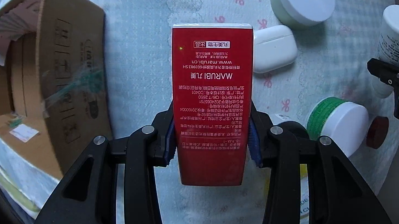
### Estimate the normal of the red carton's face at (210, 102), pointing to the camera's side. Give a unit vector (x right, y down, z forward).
x=-0.07, y=0.39, z=-0.92

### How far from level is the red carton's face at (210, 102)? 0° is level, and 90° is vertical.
7 degrees

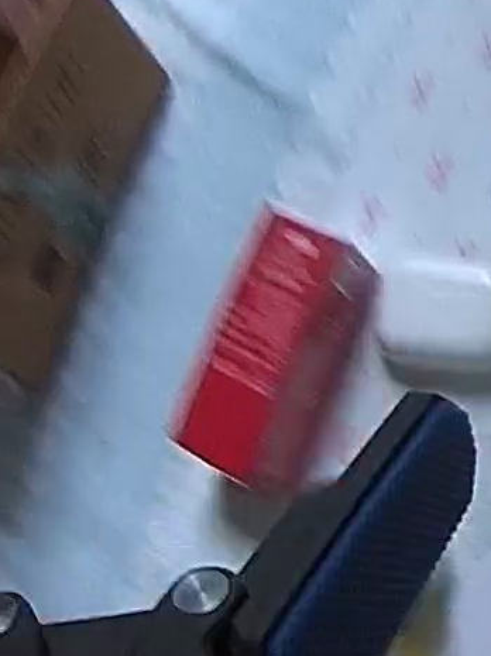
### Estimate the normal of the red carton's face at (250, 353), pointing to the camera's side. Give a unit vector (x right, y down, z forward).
x=-0.41, y=-0.24, z=-0.88

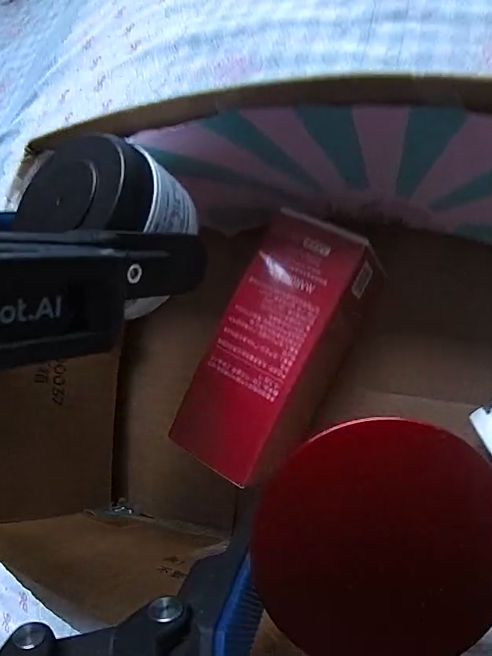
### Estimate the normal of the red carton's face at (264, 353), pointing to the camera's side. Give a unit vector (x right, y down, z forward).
x=-0.43, y=-0.20, z=-0.88

